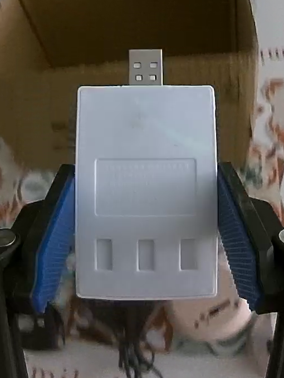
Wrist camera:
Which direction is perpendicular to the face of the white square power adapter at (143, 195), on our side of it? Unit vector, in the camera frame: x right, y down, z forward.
x=-0.04, y=0.01, z=-1.00
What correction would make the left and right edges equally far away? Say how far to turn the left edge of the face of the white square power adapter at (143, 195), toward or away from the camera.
turn it toward the camera by 2 deg
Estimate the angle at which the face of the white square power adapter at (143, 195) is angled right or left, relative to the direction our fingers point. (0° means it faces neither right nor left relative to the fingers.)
left by 2 deg
